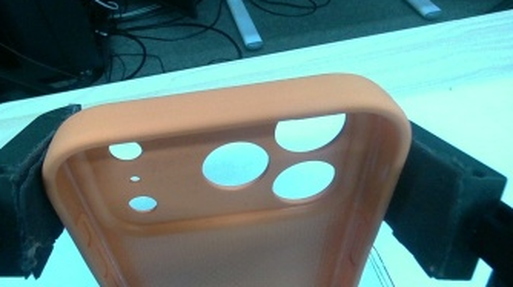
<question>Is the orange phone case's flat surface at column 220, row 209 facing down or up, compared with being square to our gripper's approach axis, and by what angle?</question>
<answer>Down by 14°.</answer>
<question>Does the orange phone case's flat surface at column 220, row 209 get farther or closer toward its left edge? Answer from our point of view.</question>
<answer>Closer.</answer>
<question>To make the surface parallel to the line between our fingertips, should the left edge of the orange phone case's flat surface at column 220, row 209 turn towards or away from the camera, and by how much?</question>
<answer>Turn it away from the camera by 2°.</answer>
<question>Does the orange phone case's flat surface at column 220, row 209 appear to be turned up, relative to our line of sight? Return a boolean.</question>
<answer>False</answer>
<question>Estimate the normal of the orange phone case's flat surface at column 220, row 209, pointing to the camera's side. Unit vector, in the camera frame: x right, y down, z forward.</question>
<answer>[0.20, 0.61, -0.77]</answer>
